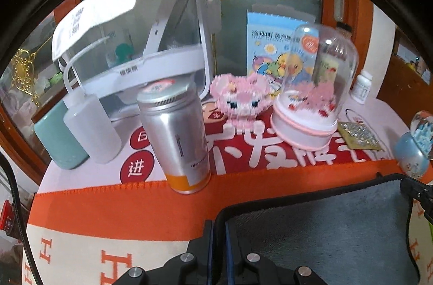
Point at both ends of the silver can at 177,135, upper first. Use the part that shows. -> 160,79 and 195,191
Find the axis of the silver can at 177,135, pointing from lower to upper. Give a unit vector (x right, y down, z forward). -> x=-0.12, y=-0.81, z=-0.58
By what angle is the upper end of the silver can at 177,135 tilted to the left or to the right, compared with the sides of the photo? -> 17° to the left
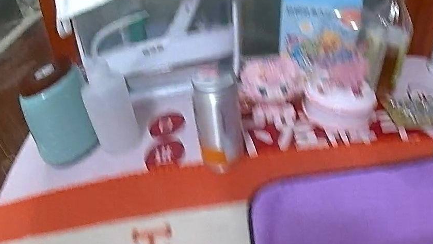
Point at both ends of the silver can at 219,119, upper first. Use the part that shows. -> 213,69 and 226,169
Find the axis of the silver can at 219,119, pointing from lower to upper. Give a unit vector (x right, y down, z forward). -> x=-0.13, y=-0.89, z=-0.43
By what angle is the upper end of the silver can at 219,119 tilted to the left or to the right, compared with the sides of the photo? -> 7° to the left
